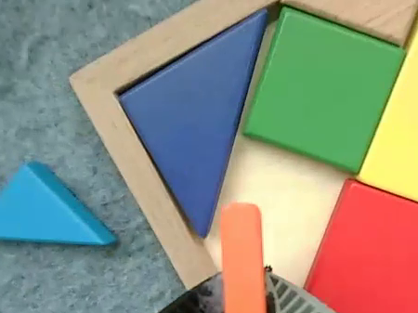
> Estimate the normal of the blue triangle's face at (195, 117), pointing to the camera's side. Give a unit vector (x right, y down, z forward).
[-0.18, 0.11, -0.98]
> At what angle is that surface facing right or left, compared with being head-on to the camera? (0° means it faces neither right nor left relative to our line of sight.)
12 deg left
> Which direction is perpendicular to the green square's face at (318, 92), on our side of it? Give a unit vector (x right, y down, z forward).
[-0.16, 0.08, -0.98]
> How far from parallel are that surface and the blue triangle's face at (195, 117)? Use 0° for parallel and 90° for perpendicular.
2 deg
